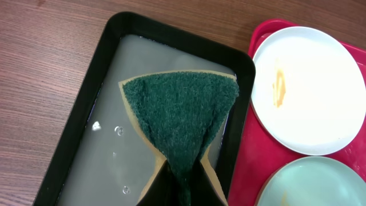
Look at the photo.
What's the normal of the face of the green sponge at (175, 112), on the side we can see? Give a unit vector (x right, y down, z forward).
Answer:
[0.00, -0.09, -1.00]
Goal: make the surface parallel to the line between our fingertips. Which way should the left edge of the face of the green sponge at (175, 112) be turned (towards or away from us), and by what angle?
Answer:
0 degrees.
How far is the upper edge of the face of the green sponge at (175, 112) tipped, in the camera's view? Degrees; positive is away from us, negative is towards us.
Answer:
2
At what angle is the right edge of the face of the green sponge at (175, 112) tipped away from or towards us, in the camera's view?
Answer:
2 degrees towards us.
